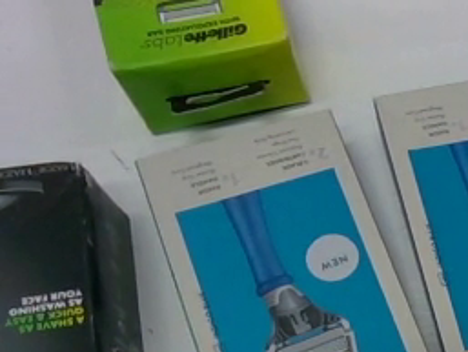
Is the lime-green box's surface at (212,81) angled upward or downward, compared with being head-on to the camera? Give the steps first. Normal (right, down, forward): x=0.10, y=0.72, z=-0.69
Result: Downward.
